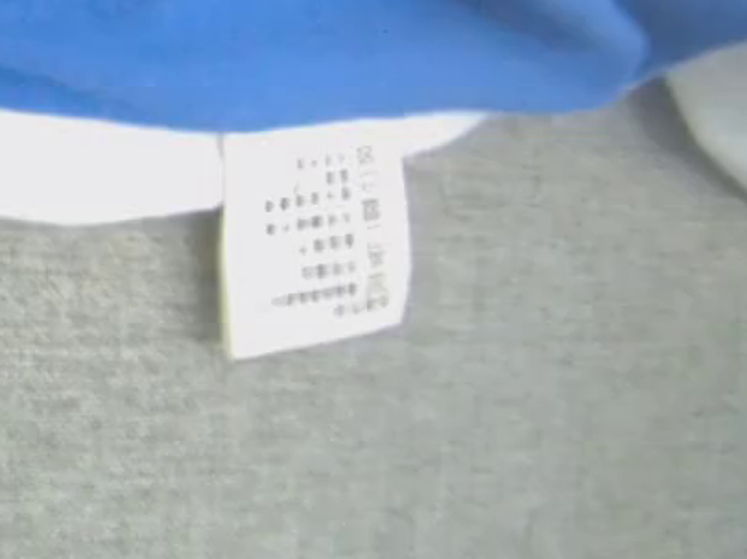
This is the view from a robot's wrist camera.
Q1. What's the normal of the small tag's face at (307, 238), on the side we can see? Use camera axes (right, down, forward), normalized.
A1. (0.76, 0.28, -0.59)

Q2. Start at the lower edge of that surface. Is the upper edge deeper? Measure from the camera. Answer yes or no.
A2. No

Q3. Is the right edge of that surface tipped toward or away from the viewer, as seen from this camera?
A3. Away

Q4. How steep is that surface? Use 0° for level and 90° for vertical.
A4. 6°

